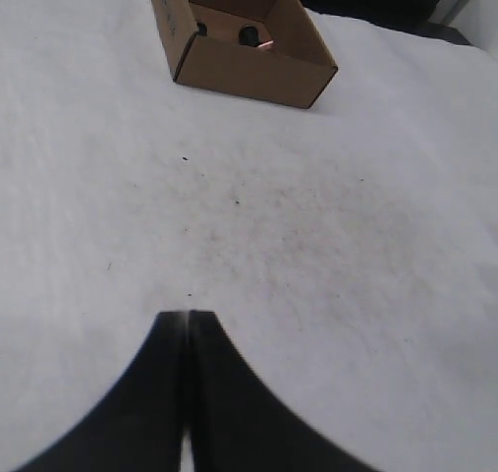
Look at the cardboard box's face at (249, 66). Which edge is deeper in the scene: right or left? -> The right edge.
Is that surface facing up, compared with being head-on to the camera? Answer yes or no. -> No.
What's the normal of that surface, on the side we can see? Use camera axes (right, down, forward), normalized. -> x=0.24, y=0.84, z=-0.49
